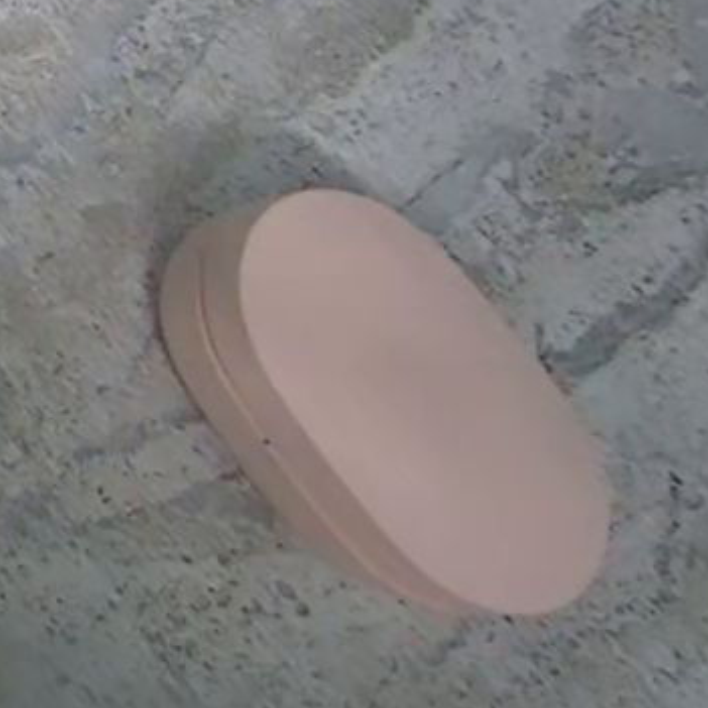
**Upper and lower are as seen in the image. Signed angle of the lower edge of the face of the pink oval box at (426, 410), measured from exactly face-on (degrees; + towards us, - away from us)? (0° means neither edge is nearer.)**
9

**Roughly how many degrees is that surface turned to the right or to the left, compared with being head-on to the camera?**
Right by 39 deg.

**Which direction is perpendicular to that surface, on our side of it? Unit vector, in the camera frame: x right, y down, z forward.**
x=0.61, y=-0.14, z=-0.78

